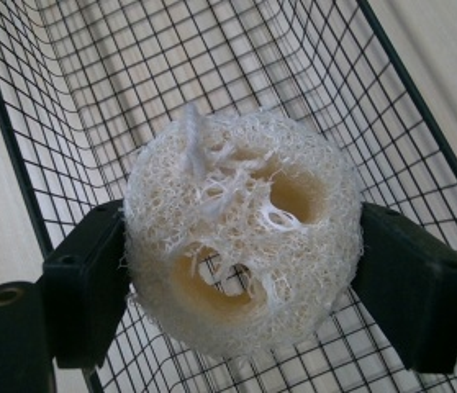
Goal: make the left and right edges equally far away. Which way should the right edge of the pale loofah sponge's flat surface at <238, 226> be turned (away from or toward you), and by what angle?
turn it toward me by 6°

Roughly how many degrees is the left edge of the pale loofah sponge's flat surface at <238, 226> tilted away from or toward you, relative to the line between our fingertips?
toward me by 1°

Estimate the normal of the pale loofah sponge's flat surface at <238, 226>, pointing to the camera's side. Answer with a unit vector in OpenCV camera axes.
(0.08, 0.01, -1.00)

